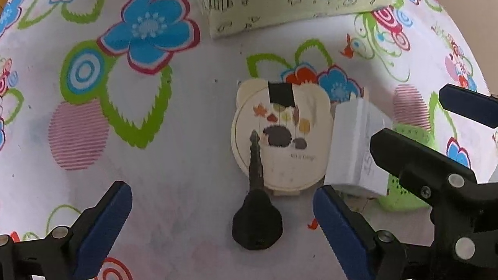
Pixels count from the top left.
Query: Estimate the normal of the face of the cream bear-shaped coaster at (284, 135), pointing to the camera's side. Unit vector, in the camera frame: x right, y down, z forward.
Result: [0.15, -0.22, -0.96]
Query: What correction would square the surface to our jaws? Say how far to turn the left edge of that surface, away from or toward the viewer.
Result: Turn it away from the viewer by 1°.
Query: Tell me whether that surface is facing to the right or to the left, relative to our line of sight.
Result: Right.
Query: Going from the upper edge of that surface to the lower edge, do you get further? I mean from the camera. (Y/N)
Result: N
